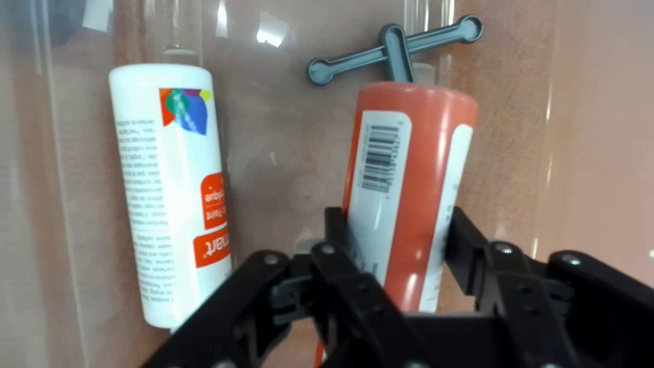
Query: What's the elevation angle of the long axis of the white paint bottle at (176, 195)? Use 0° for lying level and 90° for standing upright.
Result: 10°
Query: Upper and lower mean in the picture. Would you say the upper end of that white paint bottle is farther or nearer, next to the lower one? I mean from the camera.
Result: nearer
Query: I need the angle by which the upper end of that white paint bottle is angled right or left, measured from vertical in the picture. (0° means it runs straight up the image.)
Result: 6° left
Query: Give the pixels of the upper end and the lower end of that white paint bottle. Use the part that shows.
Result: (162, 63) and (189, 324)
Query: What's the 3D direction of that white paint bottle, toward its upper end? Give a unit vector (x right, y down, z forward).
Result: x=0.02, y=-0.96, z=-0.29
